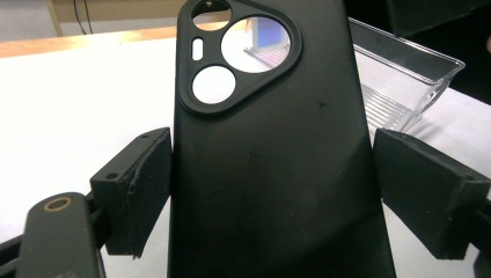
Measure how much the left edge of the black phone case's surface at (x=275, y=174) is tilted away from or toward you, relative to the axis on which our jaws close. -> away by 4 deg
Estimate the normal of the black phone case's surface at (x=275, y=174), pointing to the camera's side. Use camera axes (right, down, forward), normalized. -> [-0.07, -0.23, -0.97]
